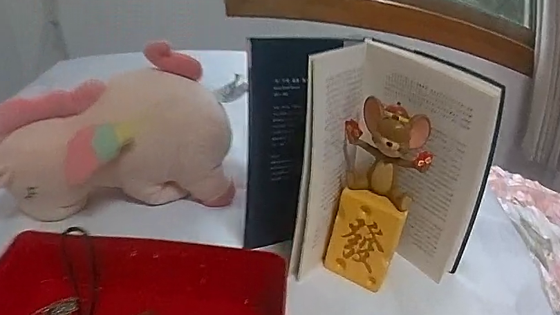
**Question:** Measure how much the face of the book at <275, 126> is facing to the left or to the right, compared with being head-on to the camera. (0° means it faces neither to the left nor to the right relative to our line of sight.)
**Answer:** right by 25°

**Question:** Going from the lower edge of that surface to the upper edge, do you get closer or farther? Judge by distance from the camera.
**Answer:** closer

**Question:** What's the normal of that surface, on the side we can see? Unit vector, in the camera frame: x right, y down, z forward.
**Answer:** (0.40, 0.41, -0.82)

